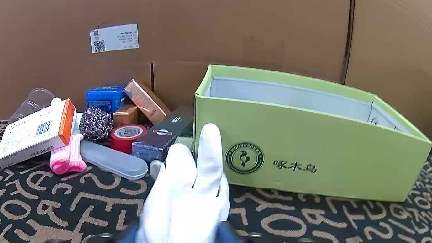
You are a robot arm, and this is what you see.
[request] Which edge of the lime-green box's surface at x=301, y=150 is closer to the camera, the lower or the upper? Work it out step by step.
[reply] Normal (right, down, forward): [-0.06, 0.41, -0.91]
Result: the upper edge
